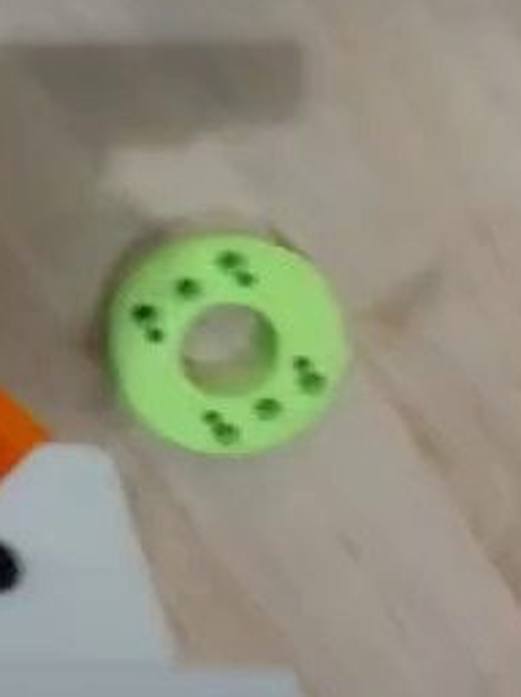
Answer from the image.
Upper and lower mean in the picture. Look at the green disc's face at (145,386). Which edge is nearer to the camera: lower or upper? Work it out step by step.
Normal (right, down, forward): [0.30, 0.23, -0.92]
Result: Upper.
